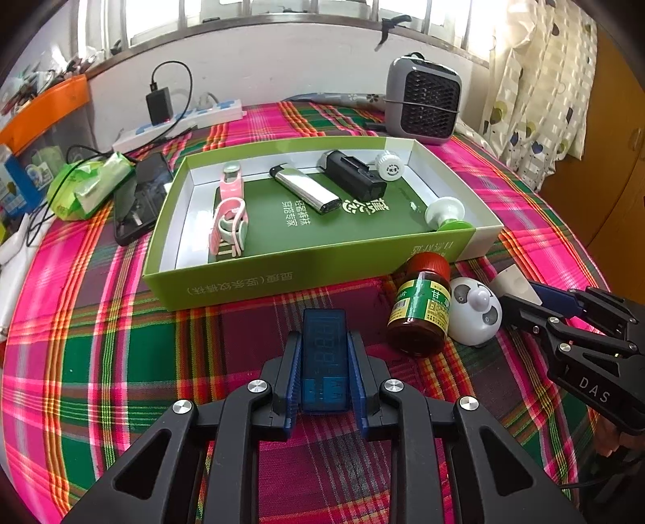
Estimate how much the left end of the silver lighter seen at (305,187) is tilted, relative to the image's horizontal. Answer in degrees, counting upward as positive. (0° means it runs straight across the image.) 36
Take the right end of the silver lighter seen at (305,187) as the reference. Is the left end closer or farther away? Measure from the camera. farther away
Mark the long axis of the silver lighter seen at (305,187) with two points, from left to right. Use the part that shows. (273,165) and (336,211)
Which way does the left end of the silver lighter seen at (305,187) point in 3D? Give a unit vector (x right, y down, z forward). [-0.64, -0.62, 0.46]
